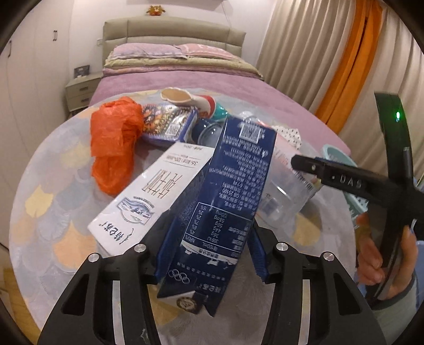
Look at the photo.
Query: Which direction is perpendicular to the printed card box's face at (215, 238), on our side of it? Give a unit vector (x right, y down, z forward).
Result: (0.01, -0.29, -0.96)
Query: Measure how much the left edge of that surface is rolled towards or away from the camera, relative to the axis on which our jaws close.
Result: 0 deg
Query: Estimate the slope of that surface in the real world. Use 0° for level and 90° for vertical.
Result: 27 deg
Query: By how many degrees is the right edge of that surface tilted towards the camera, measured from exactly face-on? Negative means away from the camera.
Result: -2
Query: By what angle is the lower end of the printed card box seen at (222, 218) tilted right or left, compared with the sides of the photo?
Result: left by 19 deg
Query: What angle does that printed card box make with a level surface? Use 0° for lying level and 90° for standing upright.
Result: 27 deg
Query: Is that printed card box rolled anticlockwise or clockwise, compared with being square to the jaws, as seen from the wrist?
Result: clockwise
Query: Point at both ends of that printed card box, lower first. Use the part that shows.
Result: (187, 311) and (252, 122)
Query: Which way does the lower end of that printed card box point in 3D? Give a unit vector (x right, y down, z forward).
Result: (-0.33, 0.90, -0.27)
